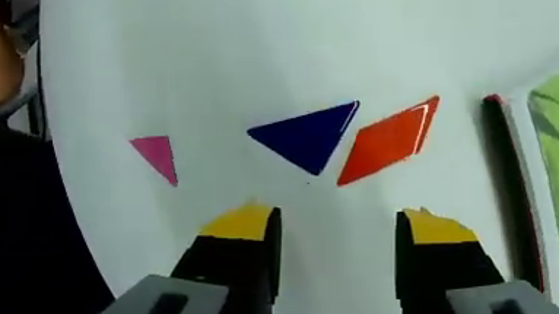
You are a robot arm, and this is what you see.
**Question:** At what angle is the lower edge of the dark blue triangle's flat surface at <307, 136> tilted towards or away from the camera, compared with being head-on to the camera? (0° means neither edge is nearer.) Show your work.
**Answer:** Normal (right, down, forward): x=-0.22, y=0.13, z=-0.97
Result: 4° away from the camera.

